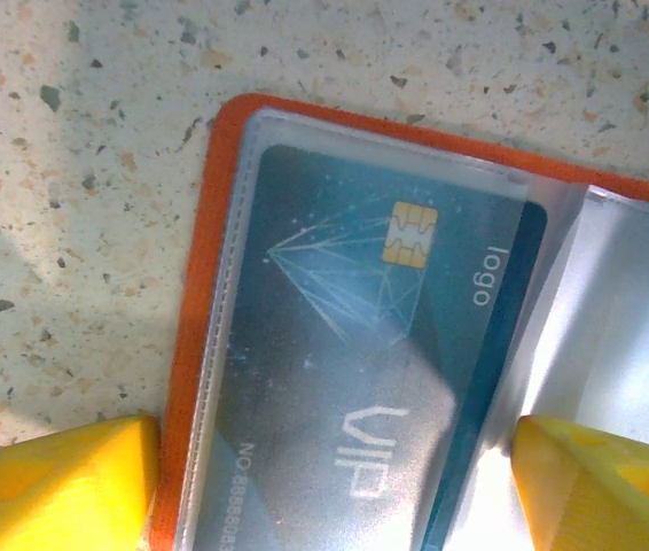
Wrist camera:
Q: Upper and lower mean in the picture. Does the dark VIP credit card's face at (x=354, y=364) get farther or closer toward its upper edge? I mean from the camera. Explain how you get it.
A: Normal (right, down, forward): [0.05, 0.18, -0.98]
Result: closer
